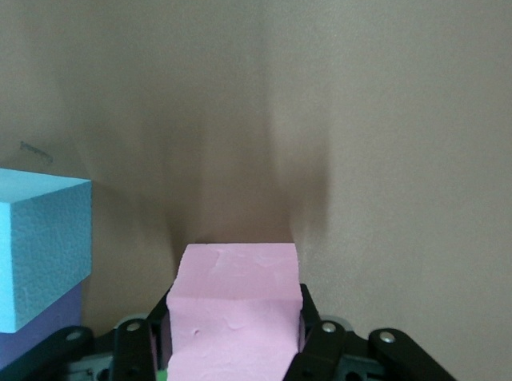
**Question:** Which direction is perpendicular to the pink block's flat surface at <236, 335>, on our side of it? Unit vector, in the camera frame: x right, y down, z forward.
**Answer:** [-0.03, 0.17, -0.99]

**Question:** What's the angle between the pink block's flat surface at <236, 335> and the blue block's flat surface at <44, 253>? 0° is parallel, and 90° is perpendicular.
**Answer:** 90°

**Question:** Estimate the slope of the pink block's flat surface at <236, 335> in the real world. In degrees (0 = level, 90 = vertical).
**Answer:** 2°

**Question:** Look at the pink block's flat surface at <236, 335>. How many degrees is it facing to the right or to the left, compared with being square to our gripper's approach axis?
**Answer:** 1° to the left

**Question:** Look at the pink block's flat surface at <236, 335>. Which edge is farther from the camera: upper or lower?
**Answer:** the lower edge

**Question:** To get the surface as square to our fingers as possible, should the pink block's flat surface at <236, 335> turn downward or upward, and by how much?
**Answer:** turn it 5° upward

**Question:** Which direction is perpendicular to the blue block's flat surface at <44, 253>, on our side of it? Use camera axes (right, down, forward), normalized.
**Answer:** [0.99, 0.12, -0.02]

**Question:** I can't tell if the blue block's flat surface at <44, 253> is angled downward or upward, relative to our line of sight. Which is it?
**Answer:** downward

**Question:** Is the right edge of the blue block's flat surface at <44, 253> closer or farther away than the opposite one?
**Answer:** farther away

